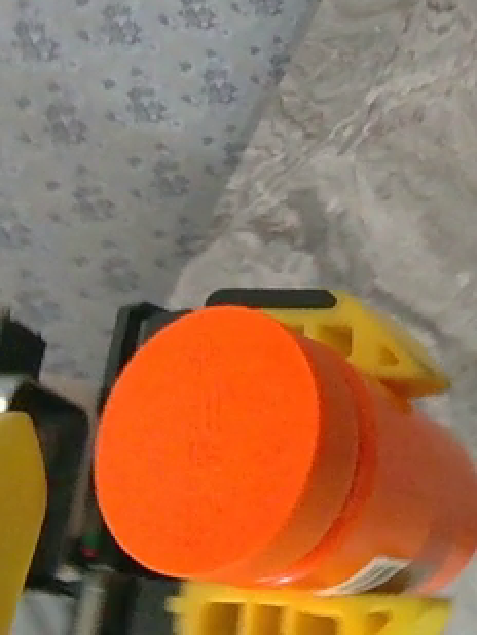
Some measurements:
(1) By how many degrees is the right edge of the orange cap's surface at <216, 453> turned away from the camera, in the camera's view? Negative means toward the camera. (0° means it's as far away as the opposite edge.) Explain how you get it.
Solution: Normal (right, down, forward): x=-0.45, y=-0.28, z=-0.85
Result: -28
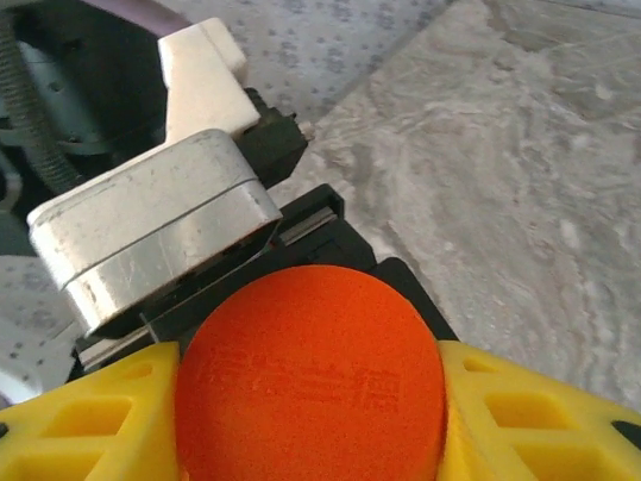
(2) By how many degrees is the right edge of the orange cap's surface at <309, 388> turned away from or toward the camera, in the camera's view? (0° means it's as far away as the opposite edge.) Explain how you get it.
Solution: Normal (right, down, forward): x=-0.03, y=-0.54, z=-0.84
Result: 3 degrees toward
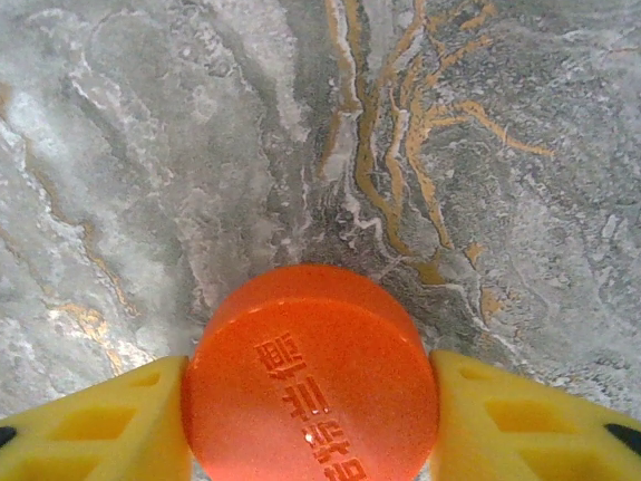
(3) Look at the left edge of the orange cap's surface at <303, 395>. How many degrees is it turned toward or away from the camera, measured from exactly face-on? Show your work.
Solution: Normal (right, down, forward): x=-0.01, y=0.28, z=-0.96
Result: 3 degrees away
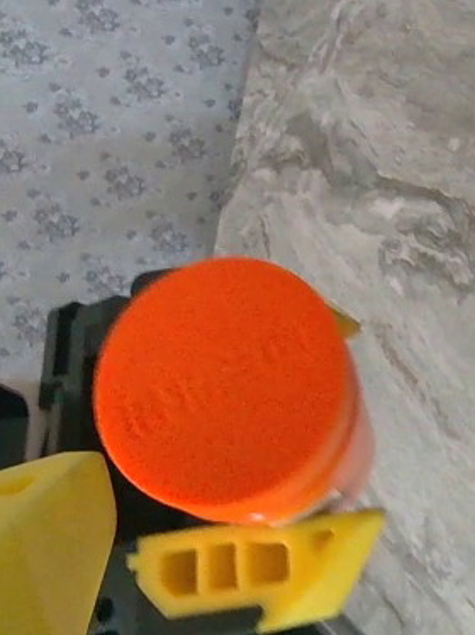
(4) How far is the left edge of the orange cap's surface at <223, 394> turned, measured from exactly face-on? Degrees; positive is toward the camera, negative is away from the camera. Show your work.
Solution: Normal (right, down, forward): x=-0.23, y=-0.30, z=-0.93
Result: -15
